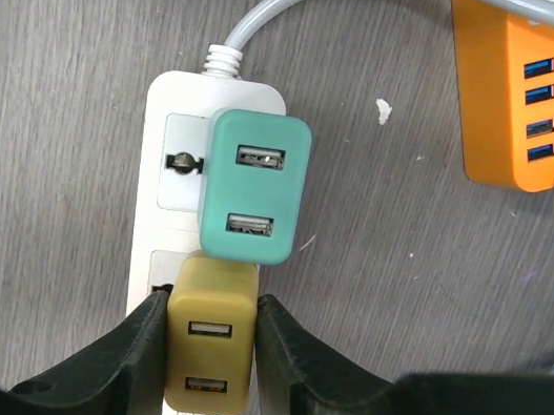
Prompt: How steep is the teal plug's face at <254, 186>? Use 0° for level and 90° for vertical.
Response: 5°

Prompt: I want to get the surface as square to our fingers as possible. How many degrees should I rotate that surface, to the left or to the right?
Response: 0°

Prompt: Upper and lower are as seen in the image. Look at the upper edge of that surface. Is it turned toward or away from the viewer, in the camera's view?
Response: toward

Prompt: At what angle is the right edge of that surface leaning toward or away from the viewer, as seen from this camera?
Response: 5° away

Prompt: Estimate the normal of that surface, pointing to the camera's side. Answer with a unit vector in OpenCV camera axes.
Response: x=0.12, y=0.21, z=-0.97

